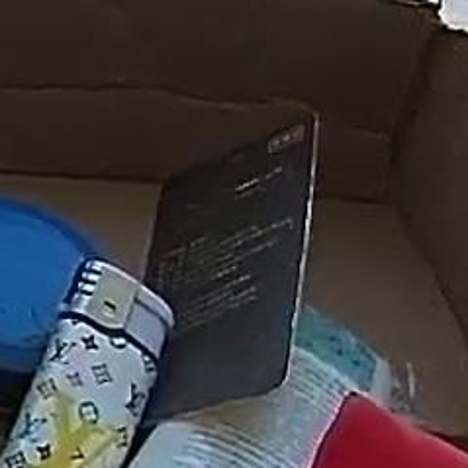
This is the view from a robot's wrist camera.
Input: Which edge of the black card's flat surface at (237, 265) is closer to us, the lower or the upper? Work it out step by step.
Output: Normal (right, down, forward): [-0.56, -0.72, -0.41]
Result: lower
